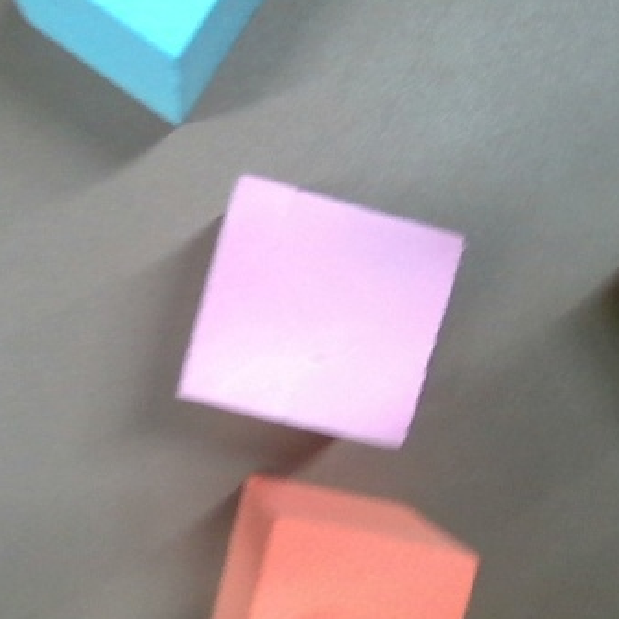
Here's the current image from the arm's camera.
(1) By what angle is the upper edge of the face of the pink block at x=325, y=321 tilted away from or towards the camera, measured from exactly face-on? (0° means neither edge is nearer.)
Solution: 0°.
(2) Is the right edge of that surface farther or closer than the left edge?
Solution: Farther.
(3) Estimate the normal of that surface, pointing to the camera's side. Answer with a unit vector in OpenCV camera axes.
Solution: (0.18, -0.02, -0.98)
